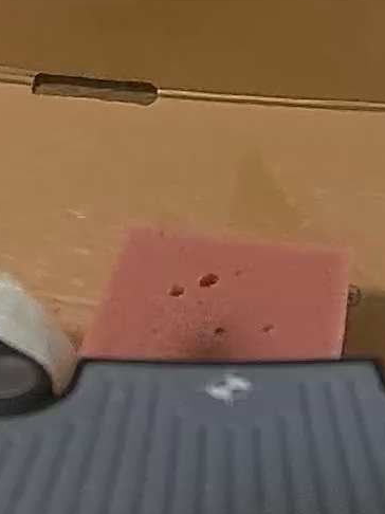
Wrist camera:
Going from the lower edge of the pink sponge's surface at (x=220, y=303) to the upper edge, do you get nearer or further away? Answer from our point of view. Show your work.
Normal (right, down, forward): x=-0.08, y=-0.60, z=-0.79
Result: further away
